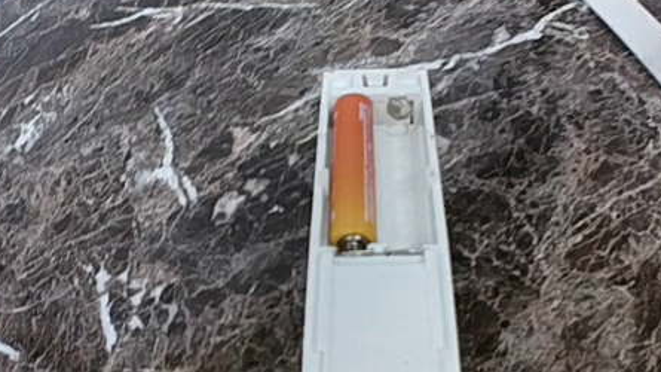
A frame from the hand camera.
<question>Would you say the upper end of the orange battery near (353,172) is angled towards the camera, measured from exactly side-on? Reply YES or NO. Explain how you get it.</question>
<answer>Ends: upper (351,94); lower (355,250)
Axis, lower to upper (right, down, forward): x=0.01, y=-0.79, z=0.62
Result: NO</answer>
